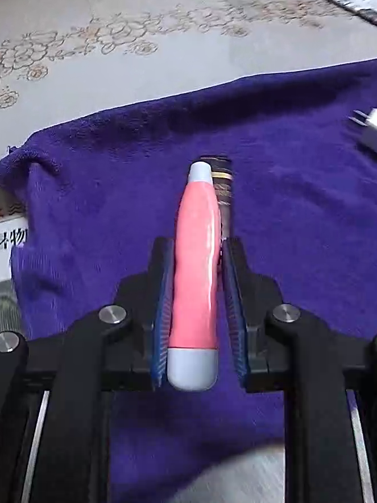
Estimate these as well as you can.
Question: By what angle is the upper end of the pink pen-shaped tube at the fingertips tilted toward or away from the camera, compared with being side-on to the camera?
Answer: 16 deg away from the camera

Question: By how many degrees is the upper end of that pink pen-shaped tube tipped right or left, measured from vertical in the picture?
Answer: 3 deg right

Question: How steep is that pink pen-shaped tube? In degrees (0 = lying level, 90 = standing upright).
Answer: 8 deg

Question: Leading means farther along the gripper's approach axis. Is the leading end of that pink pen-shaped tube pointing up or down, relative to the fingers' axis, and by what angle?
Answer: 41 deg up

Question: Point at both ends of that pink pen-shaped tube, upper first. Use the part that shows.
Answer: [201, 161] and [189, 391]

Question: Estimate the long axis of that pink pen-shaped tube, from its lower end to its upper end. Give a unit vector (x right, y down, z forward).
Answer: x=0.06, y=-0.95, z=0.32

